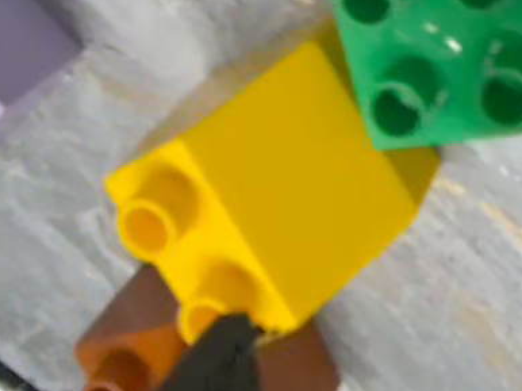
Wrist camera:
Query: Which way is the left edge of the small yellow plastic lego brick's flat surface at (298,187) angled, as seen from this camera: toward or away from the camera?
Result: Toward
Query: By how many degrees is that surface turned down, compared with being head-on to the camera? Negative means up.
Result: 13
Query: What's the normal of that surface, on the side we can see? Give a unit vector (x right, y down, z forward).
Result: x=0.15, y=0.23, z=-0.96
